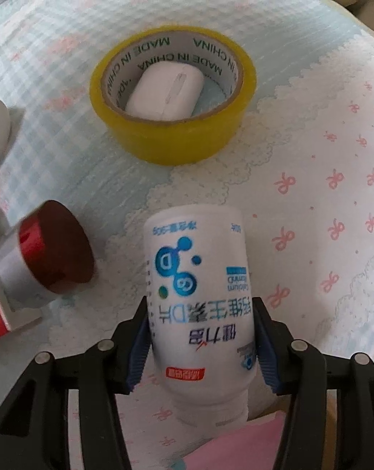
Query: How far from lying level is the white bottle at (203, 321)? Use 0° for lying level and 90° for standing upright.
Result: 8°
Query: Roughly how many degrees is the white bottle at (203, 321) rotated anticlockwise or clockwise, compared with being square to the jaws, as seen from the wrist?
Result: 5° anticlockwise
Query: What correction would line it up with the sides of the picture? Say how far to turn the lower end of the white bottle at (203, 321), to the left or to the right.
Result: turn it 5° to the left
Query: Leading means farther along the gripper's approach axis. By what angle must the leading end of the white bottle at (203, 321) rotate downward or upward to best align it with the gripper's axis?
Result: turn it 67° downward
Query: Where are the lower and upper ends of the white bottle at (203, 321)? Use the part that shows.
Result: (213, 436) and (194, 205)
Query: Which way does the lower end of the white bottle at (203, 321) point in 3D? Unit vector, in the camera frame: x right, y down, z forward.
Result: (0.07, 0.98, -0.18)
